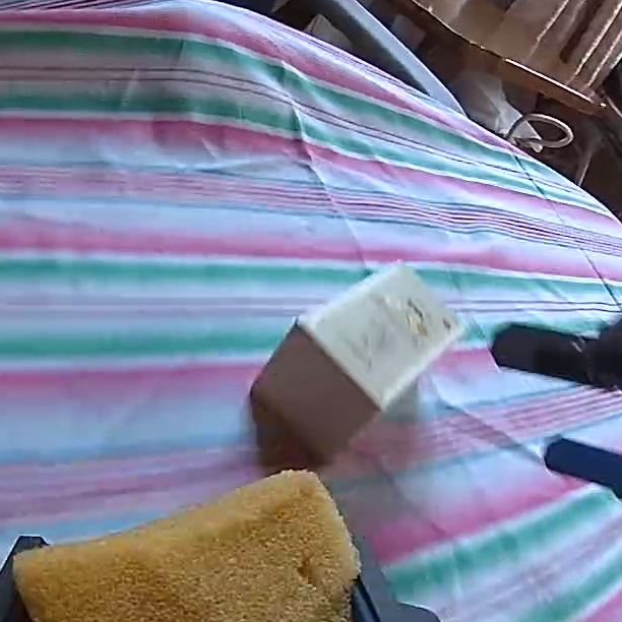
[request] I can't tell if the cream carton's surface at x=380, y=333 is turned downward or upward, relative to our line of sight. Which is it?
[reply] Upward.
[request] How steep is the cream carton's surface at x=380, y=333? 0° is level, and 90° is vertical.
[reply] 2°.
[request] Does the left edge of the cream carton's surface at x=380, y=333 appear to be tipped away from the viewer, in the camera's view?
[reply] No.
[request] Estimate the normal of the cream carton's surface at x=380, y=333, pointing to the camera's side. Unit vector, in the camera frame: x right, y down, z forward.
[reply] (0.47, -0.61, -0.64)
